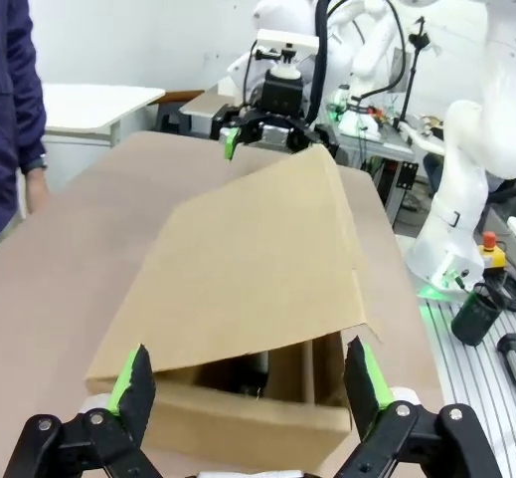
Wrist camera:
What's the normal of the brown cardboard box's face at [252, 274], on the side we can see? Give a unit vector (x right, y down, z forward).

x=-0.43, y=-0.76, z=-0.49

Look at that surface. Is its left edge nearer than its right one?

no

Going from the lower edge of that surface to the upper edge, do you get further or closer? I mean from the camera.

further

